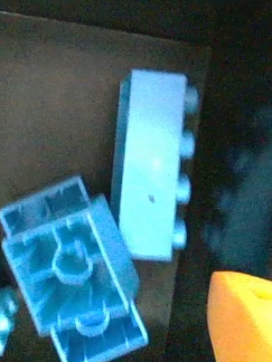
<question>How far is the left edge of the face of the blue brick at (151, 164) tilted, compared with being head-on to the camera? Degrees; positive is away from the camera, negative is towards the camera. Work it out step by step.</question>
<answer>Normal (right, down, forward): [0.15, 0.09, -0.98]
Result: -11</answer>
